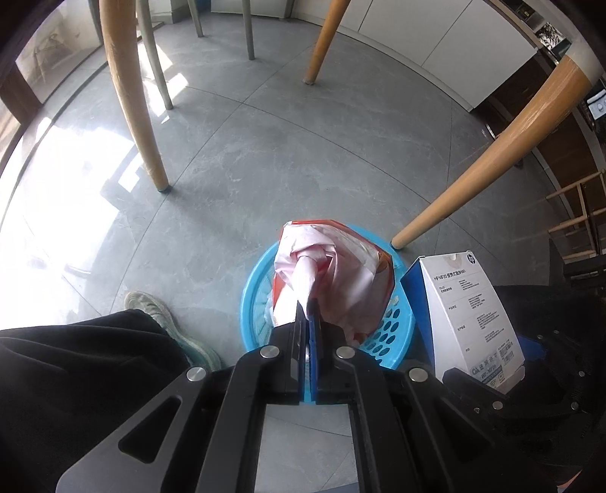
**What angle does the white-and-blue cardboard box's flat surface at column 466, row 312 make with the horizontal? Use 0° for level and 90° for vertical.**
25°.

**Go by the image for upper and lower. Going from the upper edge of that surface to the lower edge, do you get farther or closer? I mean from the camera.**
Closer.

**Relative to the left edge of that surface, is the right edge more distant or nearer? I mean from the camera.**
More distant.

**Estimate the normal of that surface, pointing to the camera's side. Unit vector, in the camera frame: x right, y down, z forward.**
(0.15, -0.61, -0.78)

